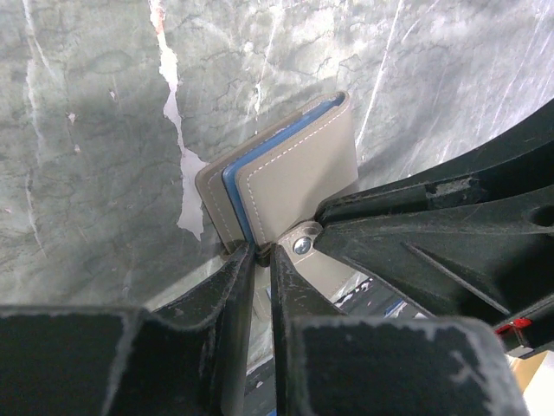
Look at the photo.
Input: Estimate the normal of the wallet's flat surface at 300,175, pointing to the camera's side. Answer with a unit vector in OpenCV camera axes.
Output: x=0.62, y=0.38, z=-0.69
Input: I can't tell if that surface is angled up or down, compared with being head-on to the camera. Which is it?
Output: Down.
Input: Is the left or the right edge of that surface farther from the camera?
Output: Right.
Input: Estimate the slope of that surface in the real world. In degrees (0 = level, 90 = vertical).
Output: 2°.
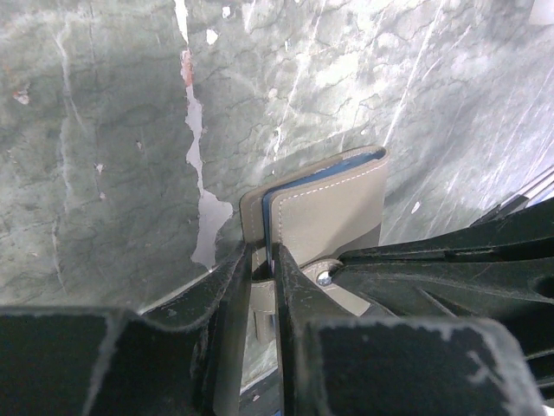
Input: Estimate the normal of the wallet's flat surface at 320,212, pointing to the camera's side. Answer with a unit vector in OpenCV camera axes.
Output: x=0.48, y=0.41, z=-0.78
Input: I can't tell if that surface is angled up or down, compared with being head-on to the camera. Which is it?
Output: Down.
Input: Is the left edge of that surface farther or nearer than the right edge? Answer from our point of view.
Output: Nearer.
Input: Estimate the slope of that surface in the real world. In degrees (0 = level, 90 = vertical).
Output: 11°.
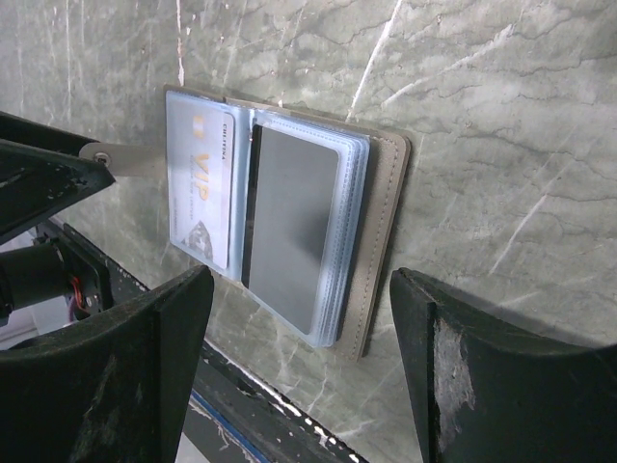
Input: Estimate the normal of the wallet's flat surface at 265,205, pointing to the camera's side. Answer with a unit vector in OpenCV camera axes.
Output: x=-0.68, y=0.21, z=-0.70
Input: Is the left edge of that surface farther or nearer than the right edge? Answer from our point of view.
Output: Farther.
